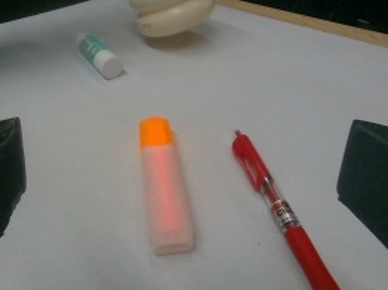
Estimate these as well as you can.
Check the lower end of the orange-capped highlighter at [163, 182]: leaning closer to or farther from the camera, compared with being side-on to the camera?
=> closer
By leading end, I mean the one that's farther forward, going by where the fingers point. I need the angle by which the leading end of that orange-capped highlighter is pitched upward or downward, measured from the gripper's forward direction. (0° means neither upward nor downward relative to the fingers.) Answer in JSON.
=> {"direction": "up", "degrees": 19}
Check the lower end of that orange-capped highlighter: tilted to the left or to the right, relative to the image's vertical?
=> right
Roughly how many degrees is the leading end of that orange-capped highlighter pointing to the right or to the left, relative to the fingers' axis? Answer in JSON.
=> {"direction": "left", "degrees": 5}
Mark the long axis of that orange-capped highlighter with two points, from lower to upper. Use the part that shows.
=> [174, 253] and [153, 117]
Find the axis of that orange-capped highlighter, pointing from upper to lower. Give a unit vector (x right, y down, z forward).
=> [0.19, 0.67, -0.72]
